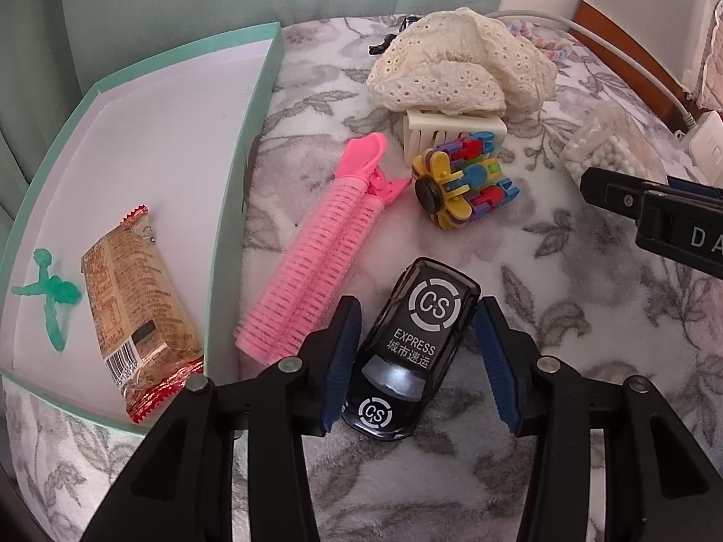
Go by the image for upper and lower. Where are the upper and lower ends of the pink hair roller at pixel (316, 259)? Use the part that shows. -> (393, 141) and (247, 380)
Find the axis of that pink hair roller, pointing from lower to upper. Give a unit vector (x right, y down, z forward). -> (0.45, -0.83, 0.32)
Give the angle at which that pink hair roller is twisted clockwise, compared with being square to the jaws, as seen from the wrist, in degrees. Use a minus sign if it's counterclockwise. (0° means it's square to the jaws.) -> 32
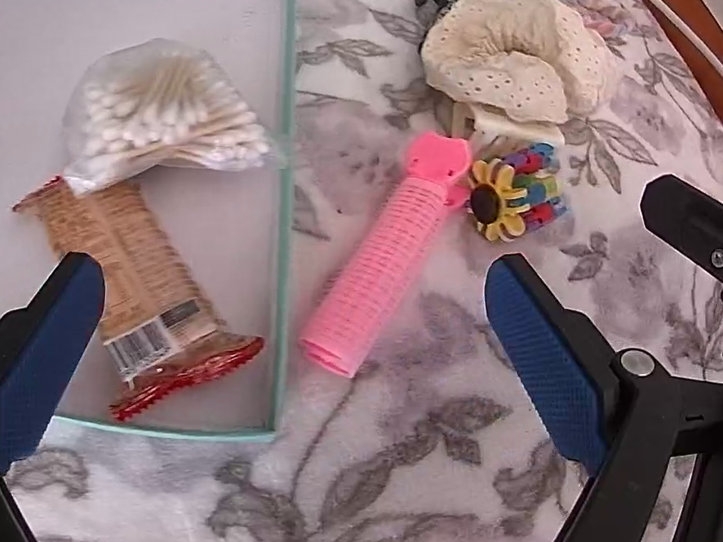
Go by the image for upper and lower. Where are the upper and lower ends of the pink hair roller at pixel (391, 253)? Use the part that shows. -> (454, 135) and (321, 366)
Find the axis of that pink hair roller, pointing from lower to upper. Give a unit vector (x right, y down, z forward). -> (0.46, -0.77, 0.45)
